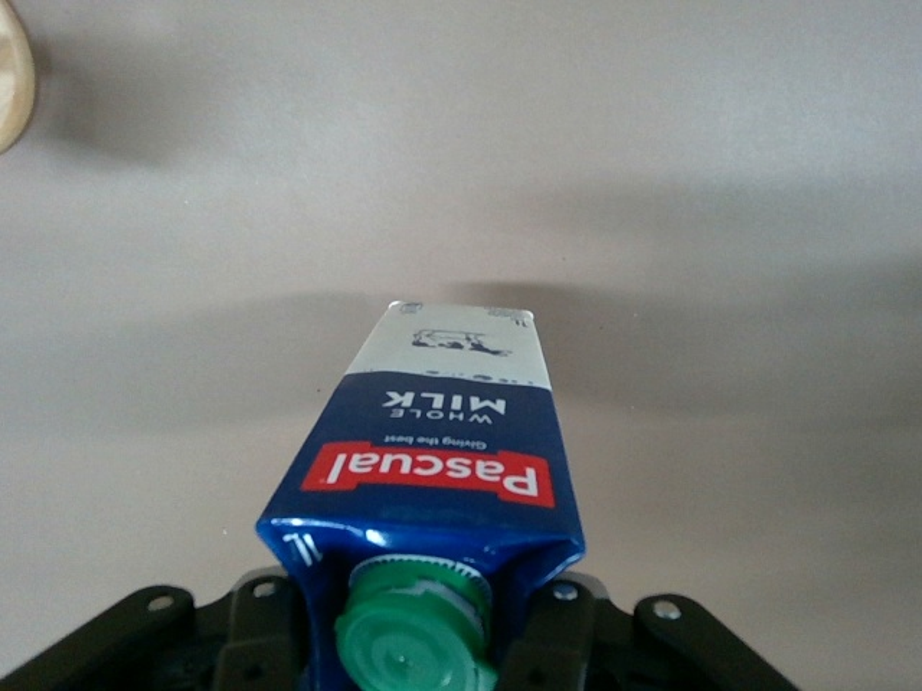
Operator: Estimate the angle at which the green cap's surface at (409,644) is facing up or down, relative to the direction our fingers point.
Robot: 15° down.
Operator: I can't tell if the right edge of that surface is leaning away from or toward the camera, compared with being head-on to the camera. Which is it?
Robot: Toward the camera.
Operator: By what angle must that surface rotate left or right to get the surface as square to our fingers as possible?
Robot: Turn it 10° right.
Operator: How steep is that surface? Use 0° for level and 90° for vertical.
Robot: 9°.
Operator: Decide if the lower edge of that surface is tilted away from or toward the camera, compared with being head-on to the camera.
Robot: Away from the camera.
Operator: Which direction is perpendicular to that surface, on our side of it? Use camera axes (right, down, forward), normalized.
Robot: [-0.17, 0.32, -0.93]
